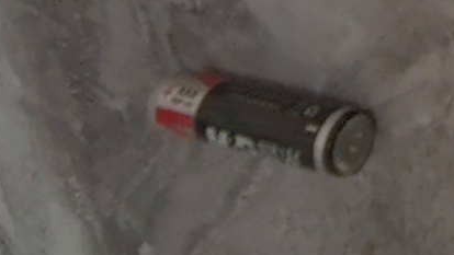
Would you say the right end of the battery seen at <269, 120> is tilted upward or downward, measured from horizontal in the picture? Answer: Down.
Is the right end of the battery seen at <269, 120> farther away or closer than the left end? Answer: Closer.
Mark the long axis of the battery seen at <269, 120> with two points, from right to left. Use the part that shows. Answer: <372, 148> and <156, 89>
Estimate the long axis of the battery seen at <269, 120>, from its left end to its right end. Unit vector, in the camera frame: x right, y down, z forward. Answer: (0.65, 0.26, -0.72)
